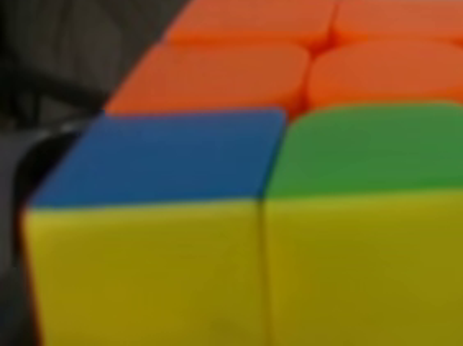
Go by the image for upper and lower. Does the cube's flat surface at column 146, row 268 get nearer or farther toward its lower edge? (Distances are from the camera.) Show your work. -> Normal (right, down, forward): x=-0.15, y=0.45, z=-0.88
Result: Farther.
